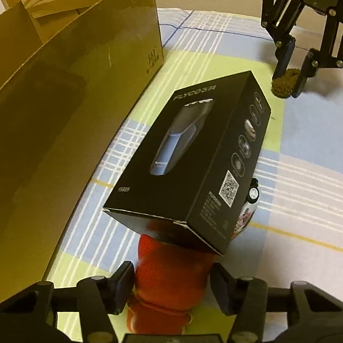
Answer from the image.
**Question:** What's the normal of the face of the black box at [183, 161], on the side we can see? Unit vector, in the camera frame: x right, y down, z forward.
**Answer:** x=-0.55, y=-0.59, z=-0.58

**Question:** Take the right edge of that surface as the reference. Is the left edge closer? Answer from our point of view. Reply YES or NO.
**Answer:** NO

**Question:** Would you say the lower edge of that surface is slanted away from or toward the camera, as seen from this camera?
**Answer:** toward

